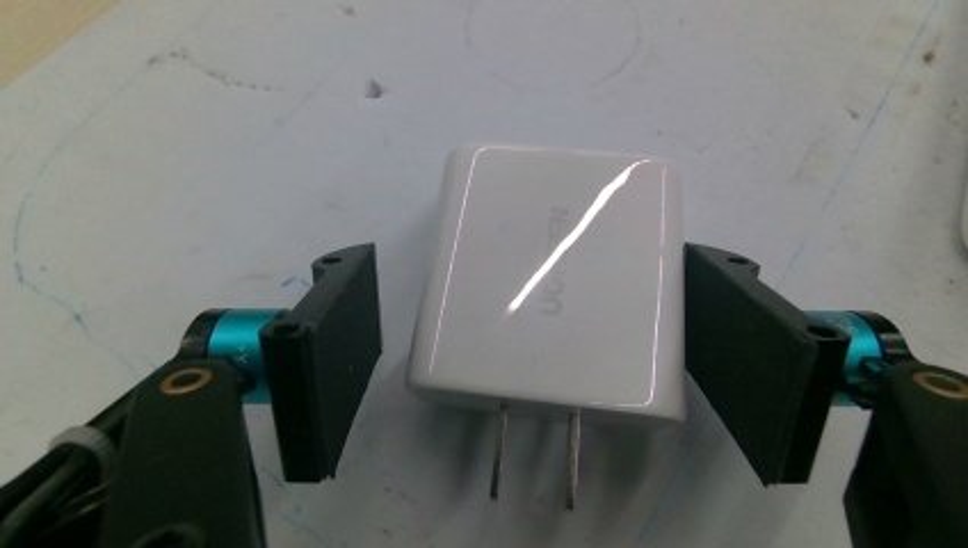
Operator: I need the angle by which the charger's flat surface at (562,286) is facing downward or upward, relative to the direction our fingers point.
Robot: 38° up
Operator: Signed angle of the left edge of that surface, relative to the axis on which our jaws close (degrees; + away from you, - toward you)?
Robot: 3
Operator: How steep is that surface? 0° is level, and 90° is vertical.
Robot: 2°
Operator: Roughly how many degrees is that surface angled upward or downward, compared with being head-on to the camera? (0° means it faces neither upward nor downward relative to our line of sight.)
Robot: 19° up
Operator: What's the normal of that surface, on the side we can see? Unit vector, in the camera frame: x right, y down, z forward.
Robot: [-0.06, -0.35, -0.93]
